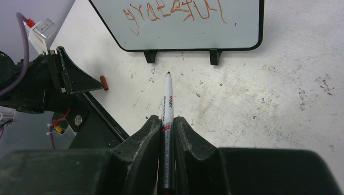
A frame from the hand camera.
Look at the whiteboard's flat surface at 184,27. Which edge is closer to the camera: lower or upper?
upper
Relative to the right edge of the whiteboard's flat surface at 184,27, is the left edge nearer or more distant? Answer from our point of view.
more distant
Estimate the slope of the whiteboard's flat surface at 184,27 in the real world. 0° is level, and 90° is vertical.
63°
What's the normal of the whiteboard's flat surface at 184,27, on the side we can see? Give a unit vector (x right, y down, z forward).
[-0.40, 0.78, -0.49]
